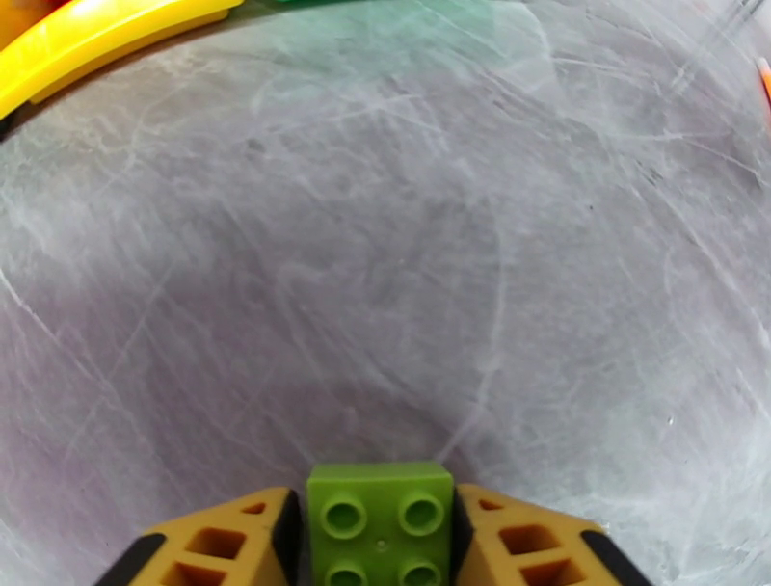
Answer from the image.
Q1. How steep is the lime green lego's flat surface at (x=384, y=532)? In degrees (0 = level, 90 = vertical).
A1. 4°

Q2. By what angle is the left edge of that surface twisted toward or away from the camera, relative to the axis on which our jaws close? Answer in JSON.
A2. {"direction": "away", "degrees": 1}

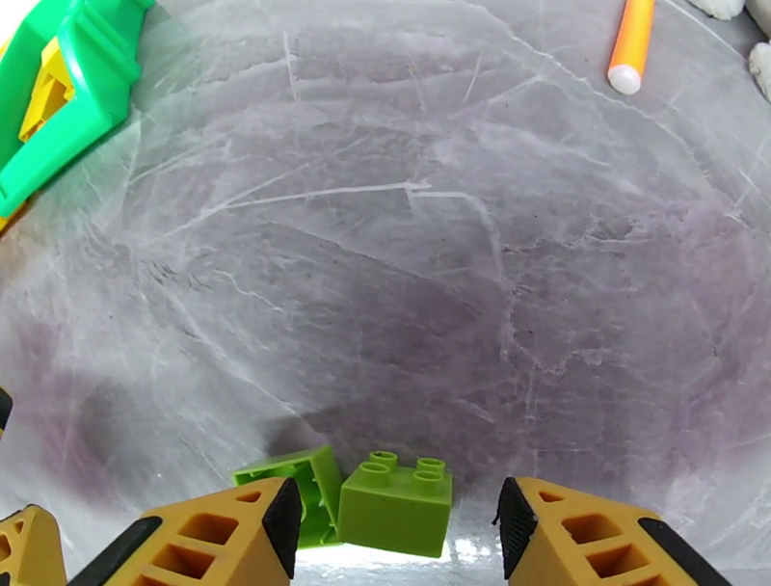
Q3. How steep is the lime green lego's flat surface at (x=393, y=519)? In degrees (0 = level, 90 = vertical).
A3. 1°

